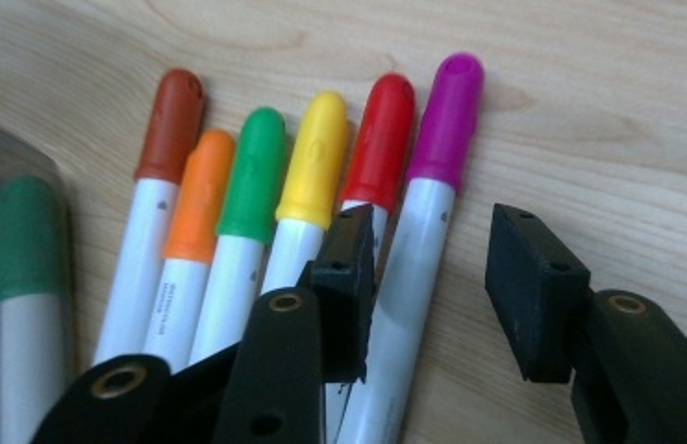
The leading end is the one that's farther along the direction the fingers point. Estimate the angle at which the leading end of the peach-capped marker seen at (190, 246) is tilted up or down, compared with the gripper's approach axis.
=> 58° up.
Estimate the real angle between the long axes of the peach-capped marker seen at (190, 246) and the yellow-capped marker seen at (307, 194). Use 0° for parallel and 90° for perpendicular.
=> 8°.
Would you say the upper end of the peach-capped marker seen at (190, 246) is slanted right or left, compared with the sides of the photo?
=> Right.
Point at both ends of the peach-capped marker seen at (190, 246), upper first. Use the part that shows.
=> (216, 129) and (163, 372)
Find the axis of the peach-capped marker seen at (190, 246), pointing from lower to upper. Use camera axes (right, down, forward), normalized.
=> x=0.12, y=-0.97, z=0.23
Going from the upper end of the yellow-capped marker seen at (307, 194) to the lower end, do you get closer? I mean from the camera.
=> Yes.
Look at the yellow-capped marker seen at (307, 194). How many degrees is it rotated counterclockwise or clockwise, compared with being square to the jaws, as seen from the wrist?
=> 15° clockwise.
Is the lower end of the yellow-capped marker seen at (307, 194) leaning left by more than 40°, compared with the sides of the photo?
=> No.
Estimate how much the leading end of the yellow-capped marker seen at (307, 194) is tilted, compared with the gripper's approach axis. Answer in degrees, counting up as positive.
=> 60
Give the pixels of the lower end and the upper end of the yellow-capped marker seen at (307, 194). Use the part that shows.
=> (278, 295) and (337, 94)
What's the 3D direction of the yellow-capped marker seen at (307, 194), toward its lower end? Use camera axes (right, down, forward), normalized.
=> x=-0.25, y=0.95, z=-0.18
